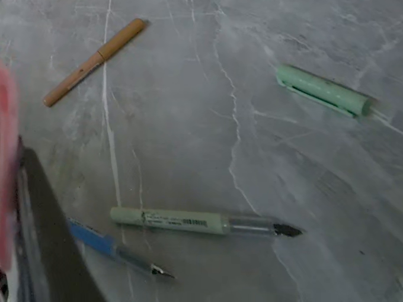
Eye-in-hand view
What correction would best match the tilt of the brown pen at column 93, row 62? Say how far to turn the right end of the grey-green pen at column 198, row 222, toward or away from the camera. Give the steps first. Ends: right column 301, row 229; left column 110, row 215
Axis, left to right (right, down, forward): x=0.97, y=-0.12, z=-0.19
Other ends: right column 143, row 20; left column 45, row 104
Other axis, left to right: x=0.74, y=-0.66, z=0.16
Result: Turn it away from the camera by 17 deg.
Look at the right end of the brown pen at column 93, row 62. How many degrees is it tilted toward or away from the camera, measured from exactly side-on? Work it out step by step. Ends: right column 143, row 20; left column 45, row 104
Axis, left to right (right, down, forward): x=0.74, y=-0.66, z=0.16
Result: Away by 6 deg.
